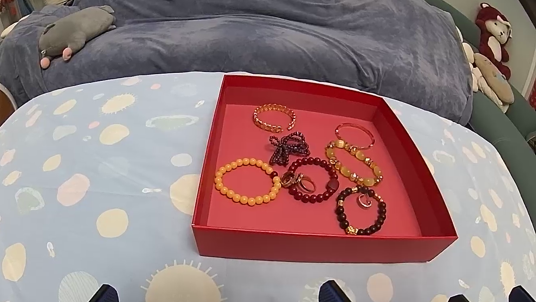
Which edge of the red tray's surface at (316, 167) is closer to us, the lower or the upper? the lower edge
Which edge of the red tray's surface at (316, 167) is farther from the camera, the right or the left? the right edge
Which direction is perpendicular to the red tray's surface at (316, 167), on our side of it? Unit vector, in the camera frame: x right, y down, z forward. (0.11, -0.75, -0.66)
